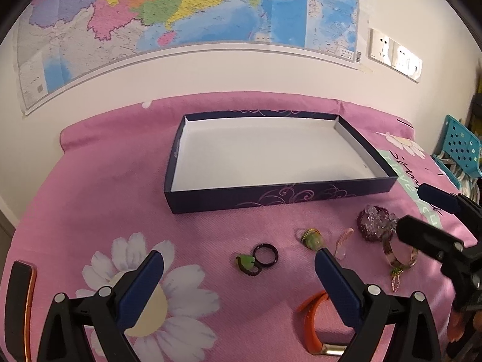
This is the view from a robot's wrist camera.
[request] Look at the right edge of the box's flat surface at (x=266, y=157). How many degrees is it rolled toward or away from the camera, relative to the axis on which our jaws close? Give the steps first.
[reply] Normal (right, down, forward): x=0.03, y=-0.72, z=-0.69
Line between the fingertips: x=1.00, y=0.01, z=0.03
Result: 0°
